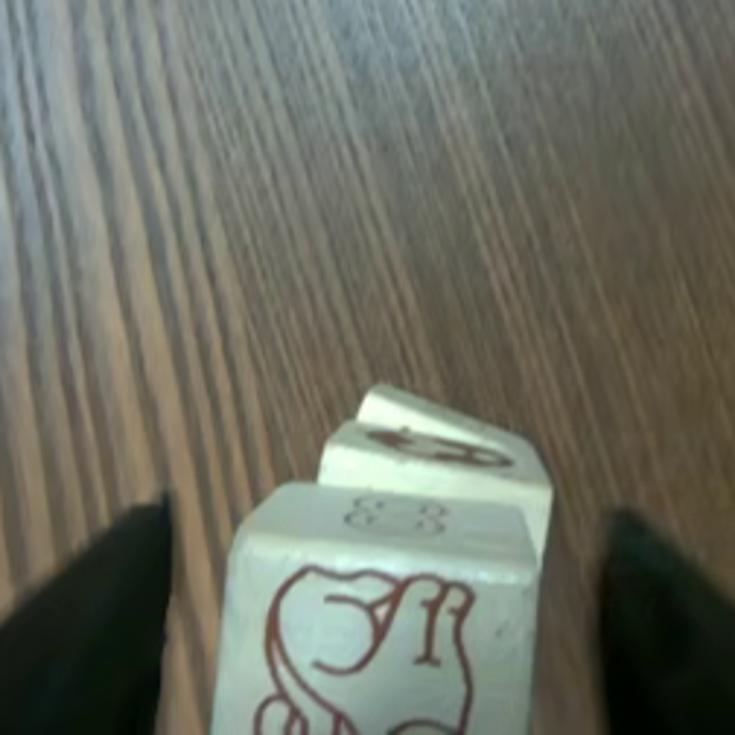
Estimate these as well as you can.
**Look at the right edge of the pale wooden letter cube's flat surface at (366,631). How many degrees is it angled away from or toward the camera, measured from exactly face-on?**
2° toward

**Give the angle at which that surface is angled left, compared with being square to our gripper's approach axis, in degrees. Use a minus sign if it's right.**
1

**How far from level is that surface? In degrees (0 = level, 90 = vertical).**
3°

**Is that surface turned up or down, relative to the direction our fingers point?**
up

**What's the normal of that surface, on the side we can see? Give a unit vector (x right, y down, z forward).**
[-0.04, 0.03, -1.00]

